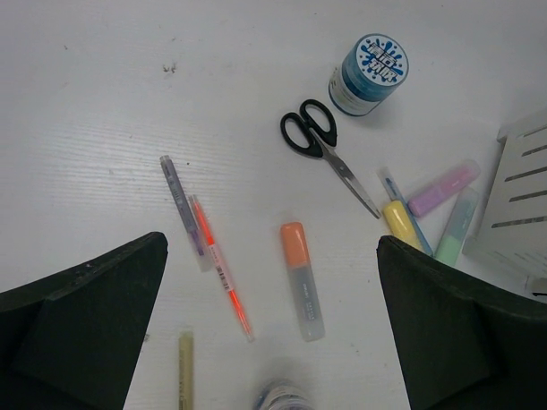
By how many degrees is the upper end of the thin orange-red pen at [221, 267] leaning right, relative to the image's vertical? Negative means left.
-23

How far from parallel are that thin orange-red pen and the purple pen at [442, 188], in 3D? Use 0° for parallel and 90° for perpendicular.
84°.

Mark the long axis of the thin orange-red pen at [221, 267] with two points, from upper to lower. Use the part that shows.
[191, 195] and [252, 340]

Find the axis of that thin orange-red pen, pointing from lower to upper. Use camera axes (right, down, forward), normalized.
[-0.40, -0.91, 0.09]

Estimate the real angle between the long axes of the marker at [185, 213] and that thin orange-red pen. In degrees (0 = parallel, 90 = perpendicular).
3°.

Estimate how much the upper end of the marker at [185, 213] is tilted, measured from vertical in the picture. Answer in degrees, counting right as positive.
-21

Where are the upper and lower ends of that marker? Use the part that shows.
[163, 155] and [207, 270]

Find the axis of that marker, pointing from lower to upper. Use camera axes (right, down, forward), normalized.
[-0.37, -0.93, 0.05]

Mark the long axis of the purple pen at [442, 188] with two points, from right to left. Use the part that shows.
[477, 164] and [410, 210]

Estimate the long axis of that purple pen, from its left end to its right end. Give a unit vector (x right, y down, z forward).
[0.83, -0.46, 0.33]

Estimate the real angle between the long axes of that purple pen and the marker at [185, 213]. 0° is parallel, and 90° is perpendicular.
83°.

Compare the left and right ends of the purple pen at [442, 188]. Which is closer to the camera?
Left.

